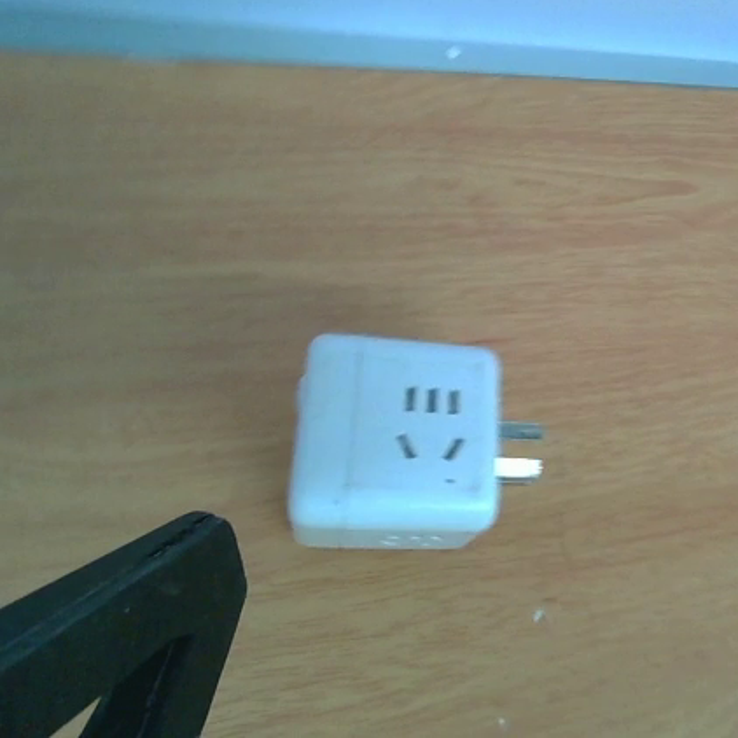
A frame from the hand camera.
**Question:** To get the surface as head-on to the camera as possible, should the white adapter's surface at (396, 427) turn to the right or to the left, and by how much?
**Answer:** turn it left by 5 degrees

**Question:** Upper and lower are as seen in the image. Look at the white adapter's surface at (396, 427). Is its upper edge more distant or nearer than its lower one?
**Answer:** more distant

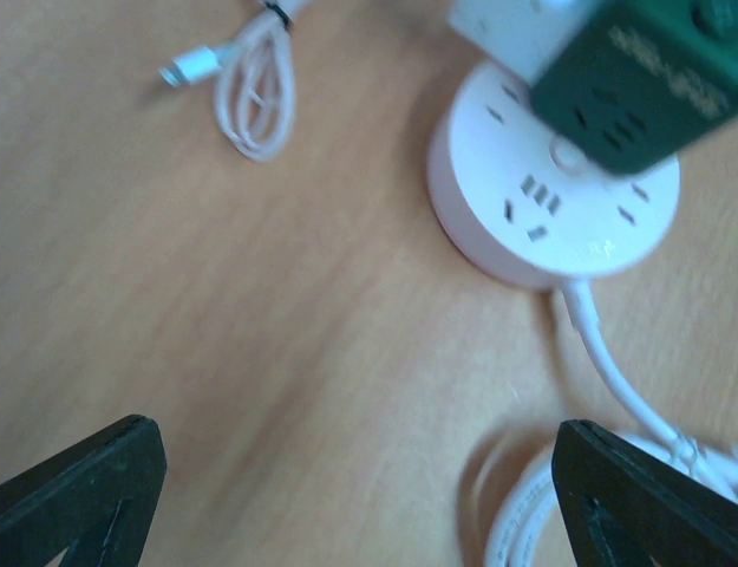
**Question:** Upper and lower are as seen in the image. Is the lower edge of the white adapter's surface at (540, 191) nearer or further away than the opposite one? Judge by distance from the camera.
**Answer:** nearer

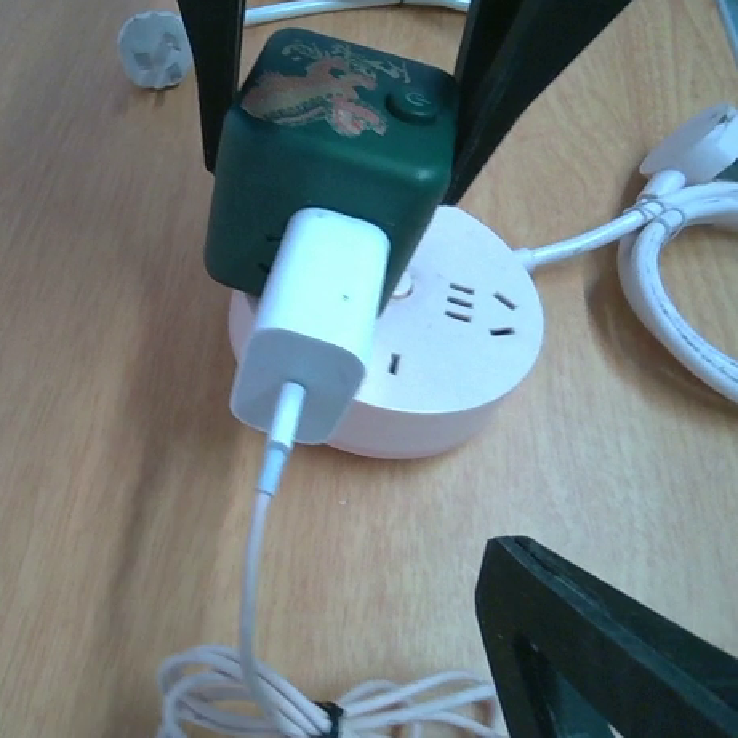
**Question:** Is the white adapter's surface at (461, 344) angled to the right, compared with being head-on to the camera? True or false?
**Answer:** true

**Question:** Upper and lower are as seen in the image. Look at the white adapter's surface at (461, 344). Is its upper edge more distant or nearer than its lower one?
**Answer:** more distant

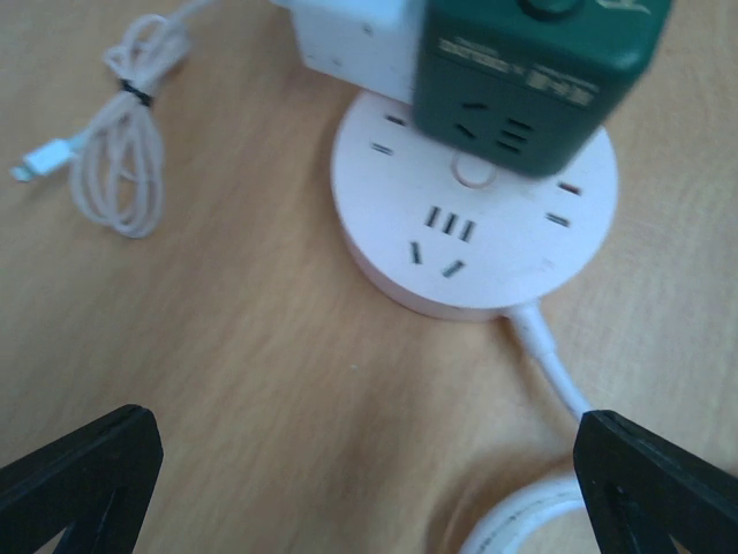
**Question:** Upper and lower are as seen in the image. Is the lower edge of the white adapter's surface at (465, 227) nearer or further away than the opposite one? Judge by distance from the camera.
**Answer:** nearer

